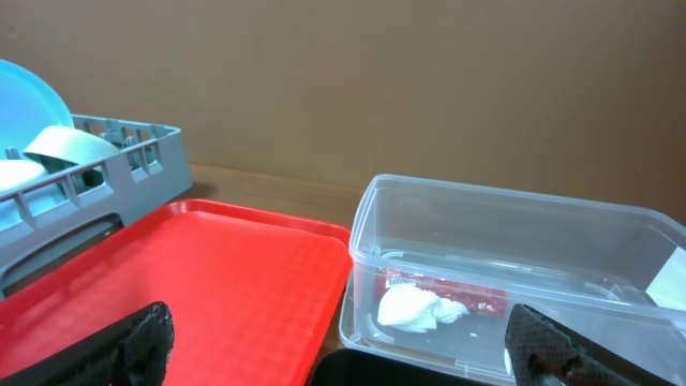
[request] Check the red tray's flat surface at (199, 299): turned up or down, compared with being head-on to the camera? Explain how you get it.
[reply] Normal (right, down, forward): [0.05, -0.90, -0.43]
Result: Up
